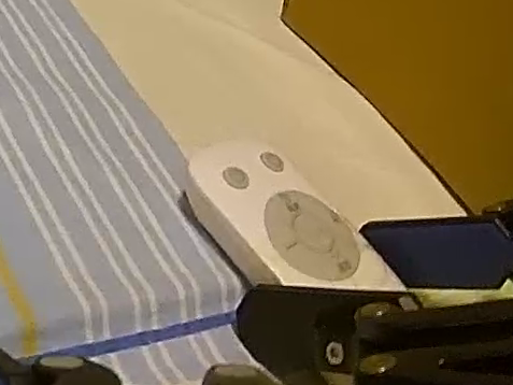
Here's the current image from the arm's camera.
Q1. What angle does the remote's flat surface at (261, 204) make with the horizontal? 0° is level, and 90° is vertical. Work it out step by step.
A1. Normal (right, down, forward): (0.28, -0.76, -0.59)
Up: (0.42, -0.72, -0.55)
Result: 8°

